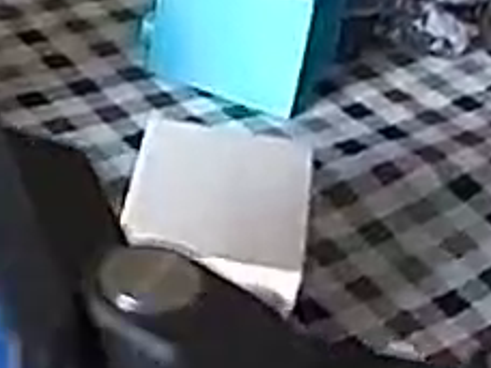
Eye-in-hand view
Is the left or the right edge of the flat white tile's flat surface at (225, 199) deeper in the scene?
Right.
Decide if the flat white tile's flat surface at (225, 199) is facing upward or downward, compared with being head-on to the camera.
Up.
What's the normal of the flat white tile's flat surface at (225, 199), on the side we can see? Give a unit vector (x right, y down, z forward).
(0.18, -0.78, -0.60)
